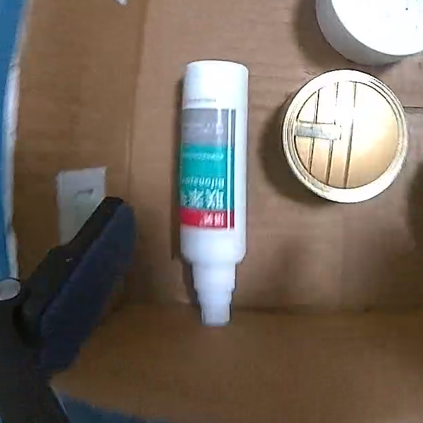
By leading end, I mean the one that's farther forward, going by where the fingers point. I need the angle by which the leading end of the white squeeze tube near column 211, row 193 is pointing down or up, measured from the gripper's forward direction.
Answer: 67° up
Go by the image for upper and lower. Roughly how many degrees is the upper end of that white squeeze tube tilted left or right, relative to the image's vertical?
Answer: 0°
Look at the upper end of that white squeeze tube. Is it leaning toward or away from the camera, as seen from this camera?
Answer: Toward
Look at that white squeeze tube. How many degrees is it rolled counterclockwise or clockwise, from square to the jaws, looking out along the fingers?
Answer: 0°
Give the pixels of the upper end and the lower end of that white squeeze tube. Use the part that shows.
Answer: column 214, row 59 and column 215, row 326
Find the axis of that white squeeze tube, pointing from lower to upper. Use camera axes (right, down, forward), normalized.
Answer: (0.01, -0.98, -0.19)
